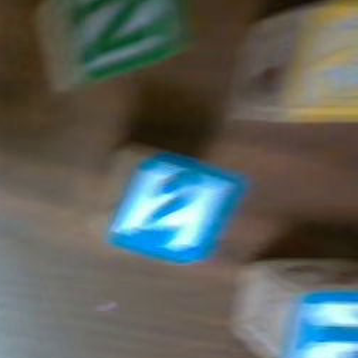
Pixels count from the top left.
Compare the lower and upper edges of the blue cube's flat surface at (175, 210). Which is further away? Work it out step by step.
Normal (right, down, forward): (0.34, 0.16, -0.93)
Result: the lower edge
